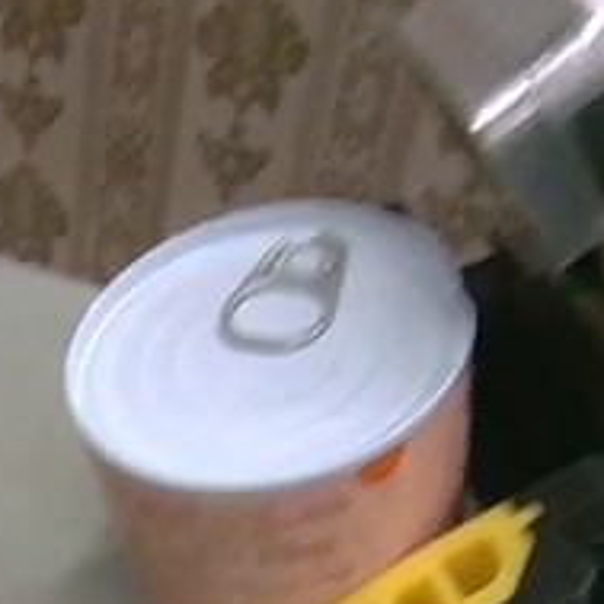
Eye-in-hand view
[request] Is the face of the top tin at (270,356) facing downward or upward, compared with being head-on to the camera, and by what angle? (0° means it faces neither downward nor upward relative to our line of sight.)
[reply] up by 43 degrees
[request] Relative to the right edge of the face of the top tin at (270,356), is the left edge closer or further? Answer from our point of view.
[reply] further
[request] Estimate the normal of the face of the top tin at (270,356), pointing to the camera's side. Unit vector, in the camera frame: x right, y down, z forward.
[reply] x=-0.10, y=-0.71, z=-0.70
